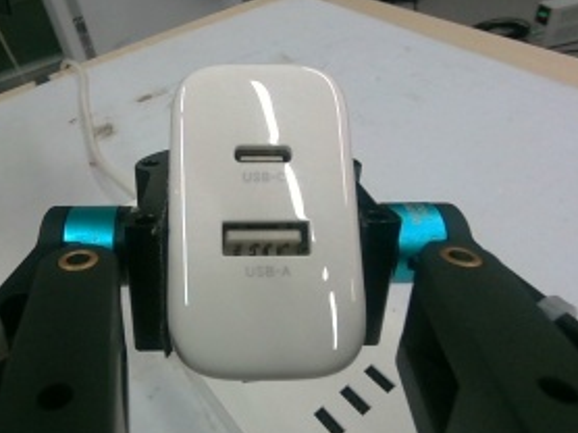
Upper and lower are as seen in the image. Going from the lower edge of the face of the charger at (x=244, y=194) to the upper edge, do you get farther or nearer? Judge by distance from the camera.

Farther

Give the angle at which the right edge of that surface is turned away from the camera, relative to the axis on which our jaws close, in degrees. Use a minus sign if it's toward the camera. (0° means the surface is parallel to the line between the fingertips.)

-1

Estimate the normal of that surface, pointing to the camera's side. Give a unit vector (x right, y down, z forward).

(0.17, -0.19, -0.97)

